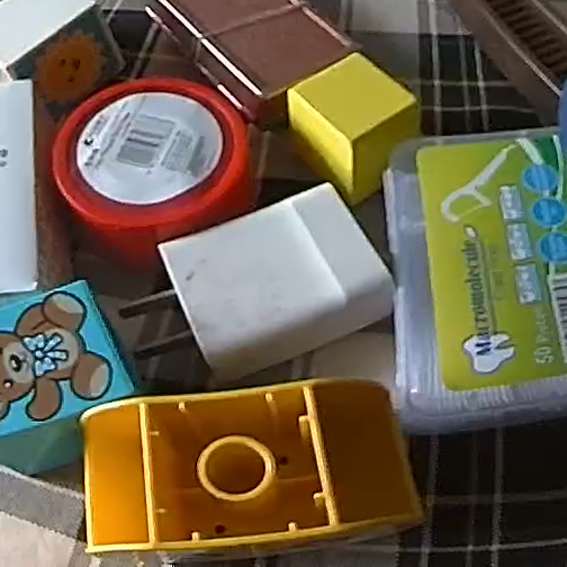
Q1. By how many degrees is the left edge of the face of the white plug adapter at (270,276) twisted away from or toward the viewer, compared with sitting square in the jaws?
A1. away from the viewer by 5 degrees

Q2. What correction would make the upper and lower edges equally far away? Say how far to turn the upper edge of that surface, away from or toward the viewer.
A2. turn it toward the viewer by 25 degrees

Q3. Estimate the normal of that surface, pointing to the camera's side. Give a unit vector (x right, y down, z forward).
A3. (-0.06, -0.42, -0.91)

